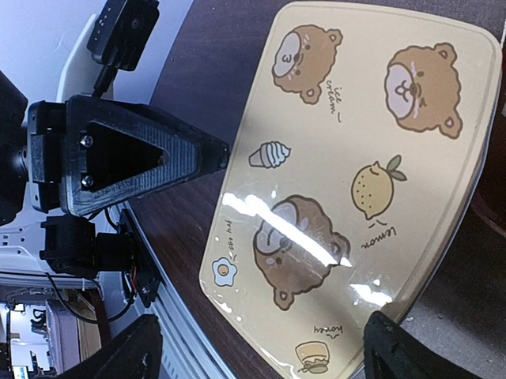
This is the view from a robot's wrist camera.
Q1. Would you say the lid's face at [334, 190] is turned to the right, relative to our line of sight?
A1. No.

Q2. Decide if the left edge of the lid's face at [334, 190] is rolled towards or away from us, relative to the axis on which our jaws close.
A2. Away.

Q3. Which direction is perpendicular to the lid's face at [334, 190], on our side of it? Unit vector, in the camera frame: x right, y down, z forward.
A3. x=-0.70, y=-0.04, z=-0.71

